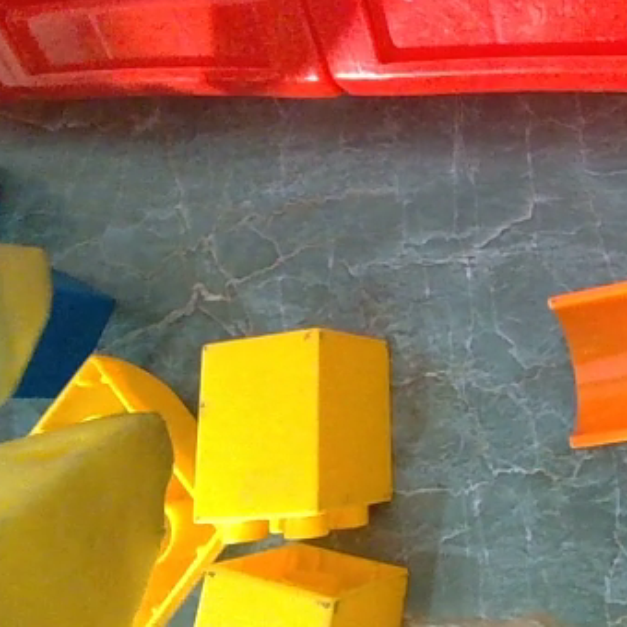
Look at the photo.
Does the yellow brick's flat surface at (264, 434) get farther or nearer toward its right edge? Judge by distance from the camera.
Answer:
Nearer.
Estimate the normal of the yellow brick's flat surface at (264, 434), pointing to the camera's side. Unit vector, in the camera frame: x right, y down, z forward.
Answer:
(-0.55, -0.14, -0.82)
